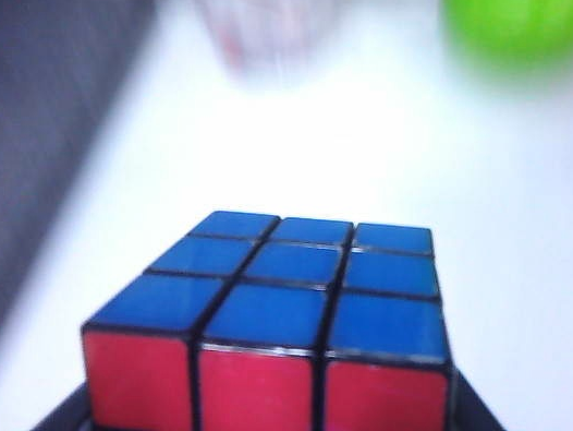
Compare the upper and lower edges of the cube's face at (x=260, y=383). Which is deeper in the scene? The lower edge
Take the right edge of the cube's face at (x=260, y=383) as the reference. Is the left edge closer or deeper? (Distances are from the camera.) Deeper
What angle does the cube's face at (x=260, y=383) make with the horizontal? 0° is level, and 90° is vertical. 45 degrees
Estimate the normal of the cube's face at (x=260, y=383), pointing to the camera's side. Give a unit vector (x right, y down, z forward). x=-0.23, y=0.31, z=-0.92
